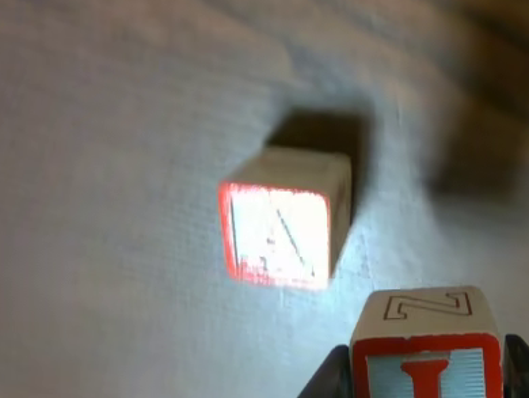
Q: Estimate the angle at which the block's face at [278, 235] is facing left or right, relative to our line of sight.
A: Left by 17°.
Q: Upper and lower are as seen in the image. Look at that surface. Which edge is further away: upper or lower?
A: The lower edge.
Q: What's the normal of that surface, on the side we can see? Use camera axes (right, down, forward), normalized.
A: [-0.29, 0.40, -0.87]
